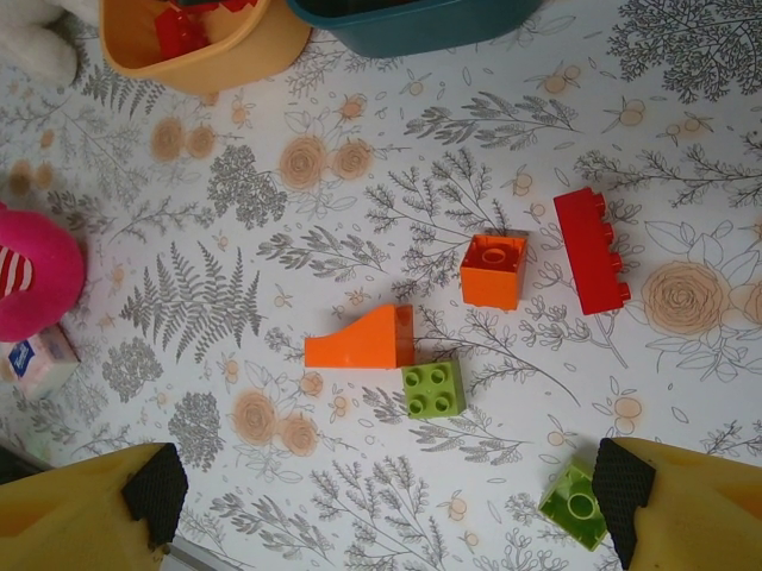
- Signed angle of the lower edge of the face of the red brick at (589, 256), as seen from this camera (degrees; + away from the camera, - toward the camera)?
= -7
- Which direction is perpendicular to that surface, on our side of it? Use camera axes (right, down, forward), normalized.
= [-0.42, -0.07, -0.90]
